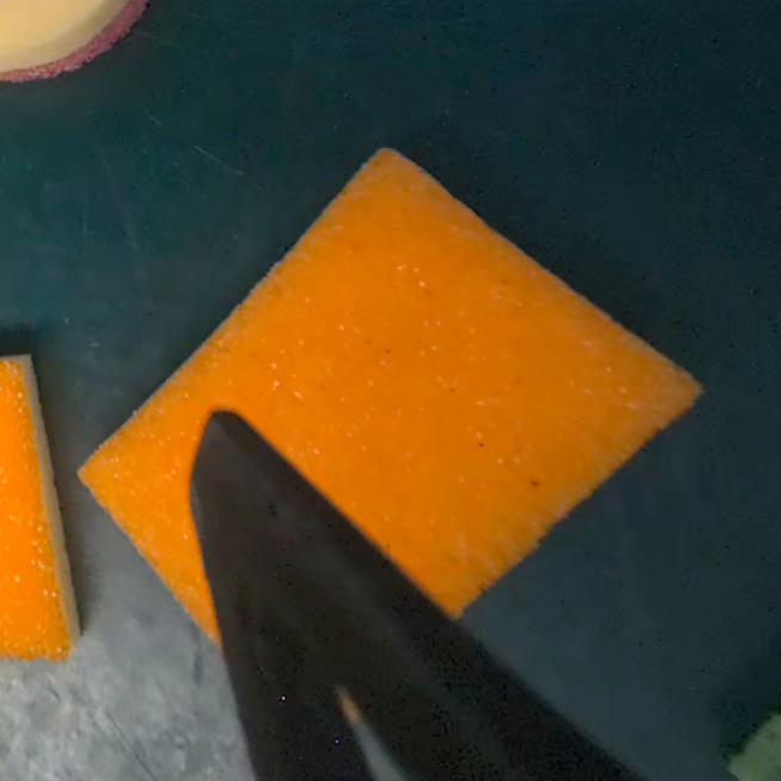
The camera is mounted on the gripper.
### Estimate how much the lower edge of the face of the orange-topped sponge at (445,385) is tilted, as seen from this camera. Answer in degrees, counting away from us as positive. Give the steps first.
Normal (right, down, forward): [0.04, 0.07, -1.00]
Result: 4

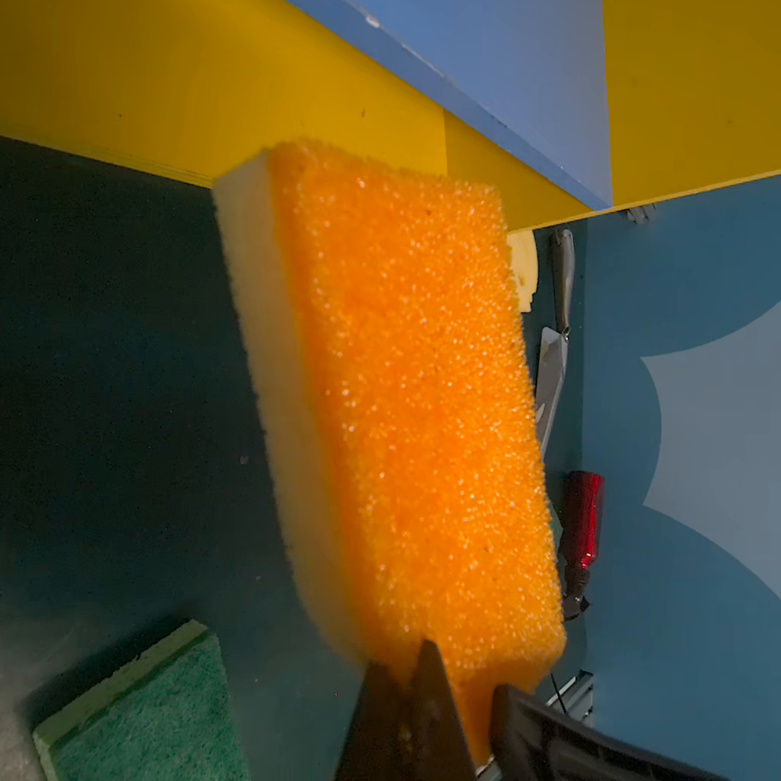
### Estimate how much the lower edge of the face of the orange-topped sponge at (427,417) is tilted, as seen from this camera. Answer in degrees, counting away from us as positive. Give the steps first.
Normal (right, down, forward): [0.68, -0.11, -0.72]
Result: -7

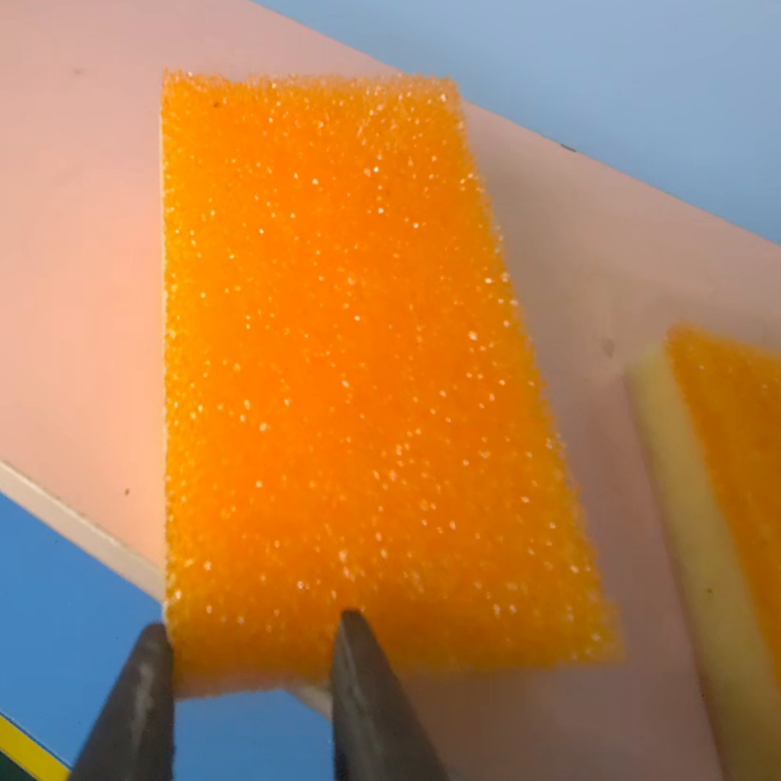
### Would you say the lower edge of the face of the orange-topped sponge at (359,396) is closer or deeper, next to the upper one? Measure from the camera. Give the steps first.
Normal (right, down, forward): [0.29, -0.46, -0.84]
Result: Closer

